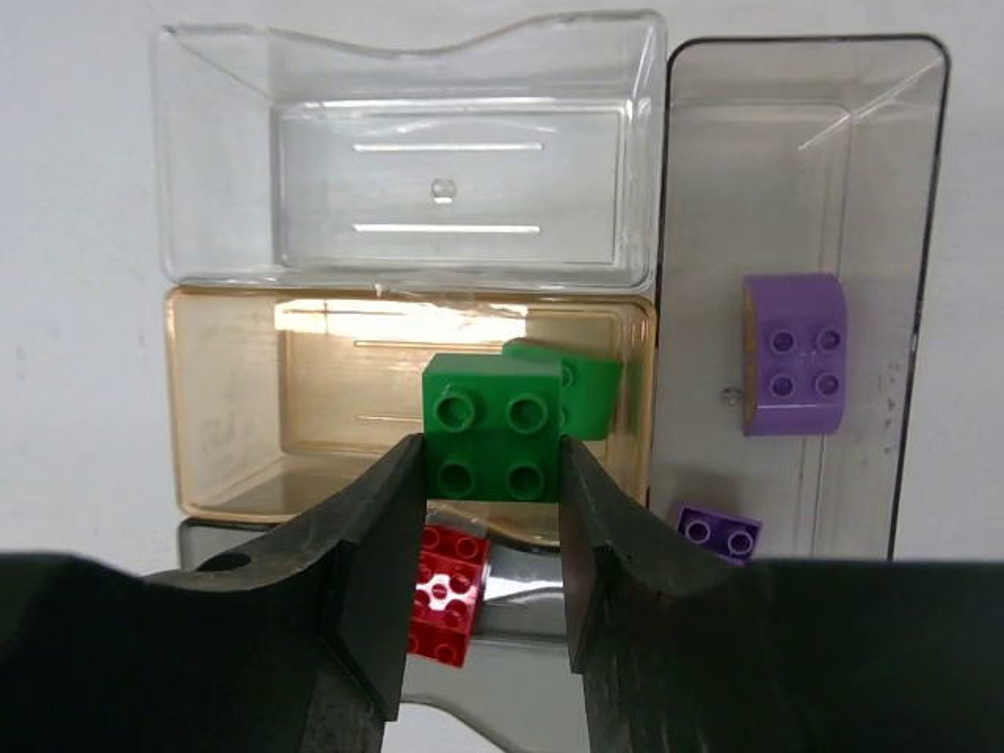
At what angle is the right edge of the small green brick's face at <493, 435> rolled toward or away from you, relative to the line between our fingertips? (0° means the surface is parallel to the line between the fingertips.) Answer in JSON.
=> {"direction": "away", "degrees": 1}
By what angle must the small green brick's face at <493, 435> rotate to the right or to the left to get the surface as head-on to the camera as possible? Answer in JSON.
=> {"turn": "right", "degrees": 2}
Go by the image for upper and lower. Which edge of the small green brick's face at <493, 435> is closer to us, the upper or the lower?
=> the upper edge
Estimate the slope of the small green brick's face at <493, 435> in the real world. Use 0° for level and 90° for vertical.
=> 8°
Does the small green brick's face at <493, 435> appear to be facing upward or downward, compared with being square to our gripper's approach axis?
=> up
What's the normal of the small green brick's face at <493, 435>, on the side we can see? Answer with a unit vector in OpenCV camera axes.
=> (-0.02, 0.16, -0.99)
